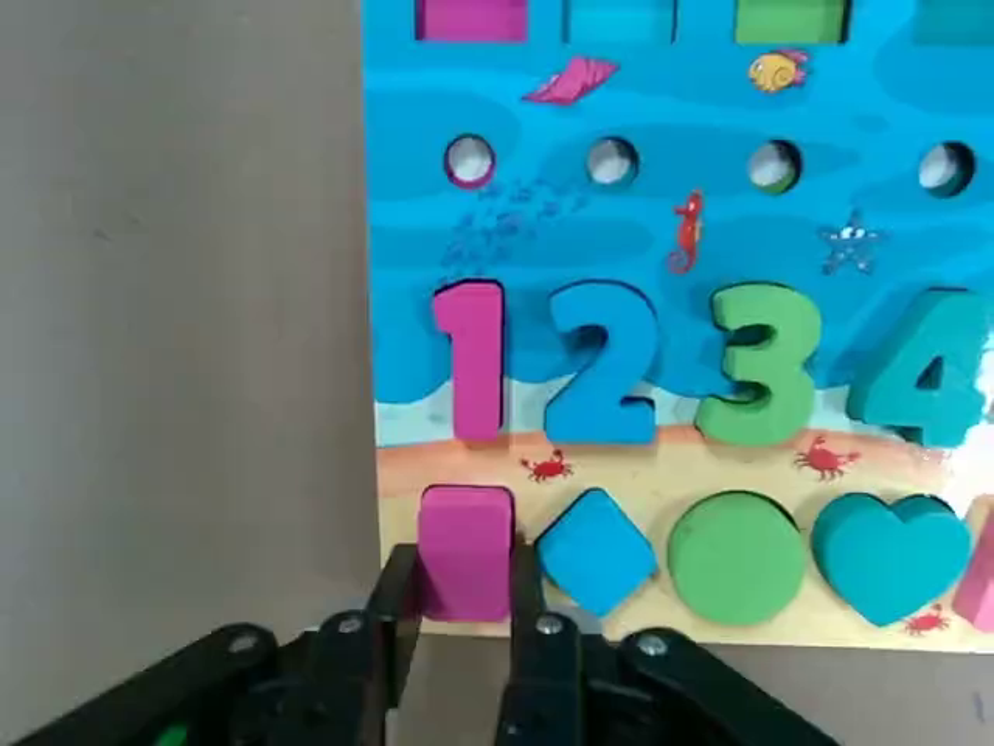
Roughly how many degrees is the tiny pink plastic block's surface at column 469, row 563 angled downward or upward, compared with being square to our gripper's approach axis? 0°.
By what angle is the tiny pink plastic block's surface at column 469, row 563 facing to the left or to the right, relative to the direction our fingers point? 1° right.
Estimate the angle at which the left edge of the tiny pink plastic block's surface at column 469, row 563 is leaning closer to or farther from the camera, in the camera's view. 2° farther.
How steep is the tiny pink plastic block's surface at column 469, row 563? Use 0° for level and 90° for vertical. 6°.
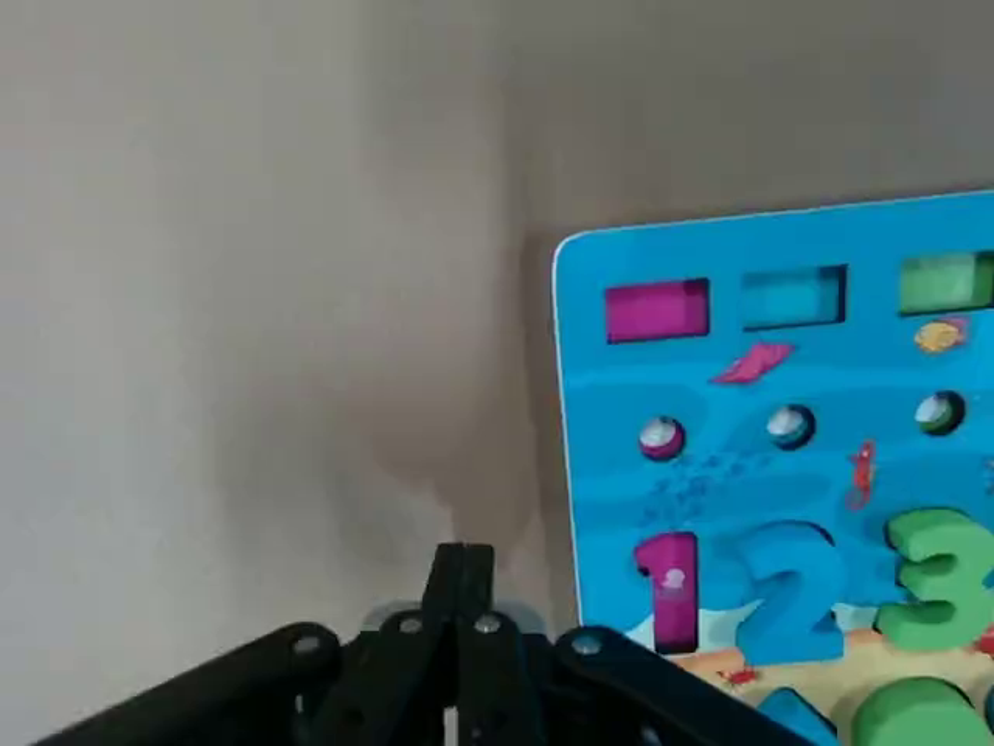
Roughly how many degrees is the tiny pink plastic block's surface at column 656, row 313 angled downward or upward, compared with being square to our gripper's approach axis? 7° down.
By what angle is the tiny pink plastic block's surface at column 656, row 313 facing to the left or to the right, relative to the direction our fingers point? 1° right.
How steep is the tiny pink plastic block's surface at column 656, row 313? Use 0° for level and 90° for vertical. 2°.
